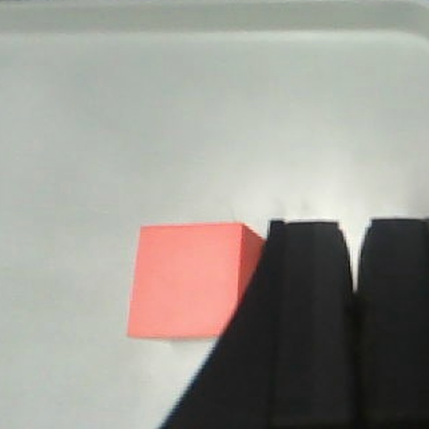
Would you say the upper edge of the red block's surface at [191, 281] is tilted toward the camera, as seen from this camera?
No
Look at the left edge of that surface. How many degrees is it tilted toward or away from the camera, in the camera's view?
Away from the camera by 19 degrees
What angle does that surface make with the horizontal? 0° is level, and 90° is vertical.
1 degree
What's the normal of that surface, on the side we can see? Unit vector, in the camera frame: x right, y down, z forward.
x=-0.30, y=-0.24, z=-0.92
